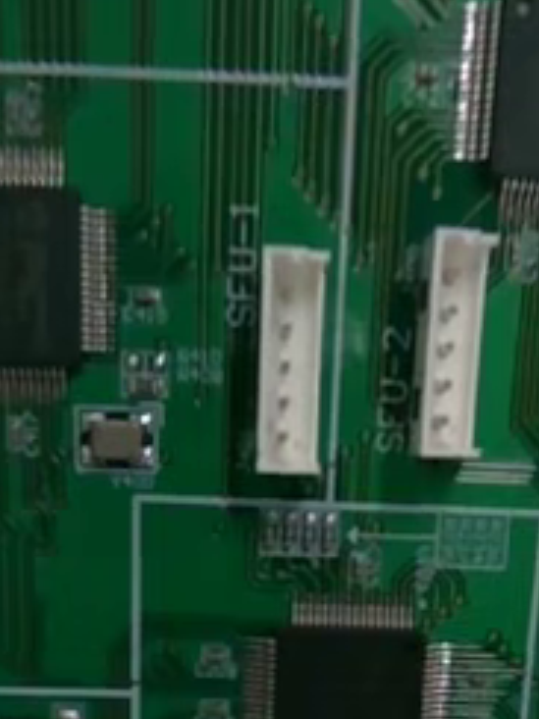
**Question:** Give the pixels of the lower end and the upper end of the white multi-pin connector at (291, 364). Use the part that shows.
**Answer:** (285, 474) and (297, 247)

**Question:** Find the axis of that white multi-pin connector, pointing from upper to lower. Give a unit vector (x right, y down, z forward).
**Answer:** [-0.05, 0.98, -0.20]

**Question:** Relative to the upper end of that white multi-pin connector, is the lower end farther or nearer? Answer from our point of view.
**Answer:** Nearer

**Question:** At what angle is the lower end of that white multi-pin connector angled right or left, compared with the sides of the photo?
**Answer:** Left by 3°

